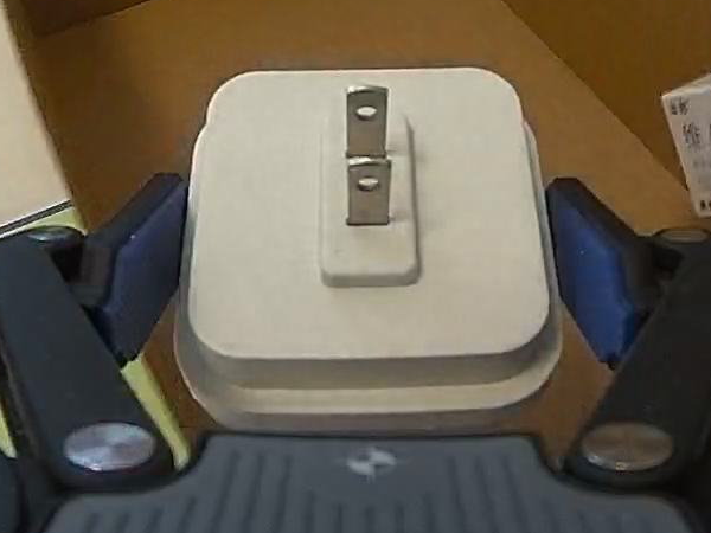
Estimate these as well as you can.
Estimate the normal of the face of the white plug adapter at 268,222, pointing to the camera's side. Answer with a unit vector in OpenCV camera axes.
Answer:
x=-0.02, y=-0.51, z=-0.86
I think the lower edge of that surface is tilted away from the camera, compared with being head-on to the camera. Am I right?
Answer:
No.
